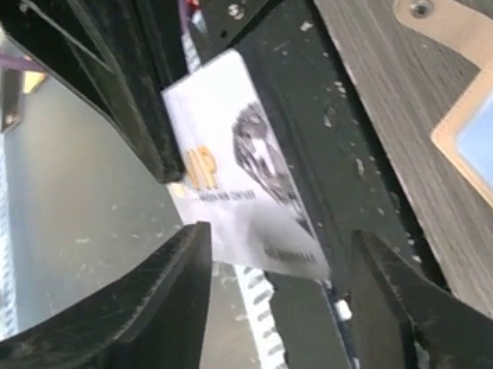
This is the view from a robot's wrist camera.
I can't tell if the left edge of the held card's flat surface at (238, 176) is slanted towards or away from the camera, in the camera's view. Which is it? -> Away.
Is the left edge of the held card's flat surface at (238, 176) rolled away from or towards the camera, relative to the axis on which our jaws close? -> Away.
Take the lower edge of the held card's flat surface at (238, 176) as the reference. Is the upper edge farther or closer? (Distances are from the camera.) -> Closer.
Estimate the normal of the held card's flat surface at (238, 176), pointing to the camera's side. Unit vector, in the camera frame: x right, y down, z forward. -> [-0.81, 0.35, -0.47]
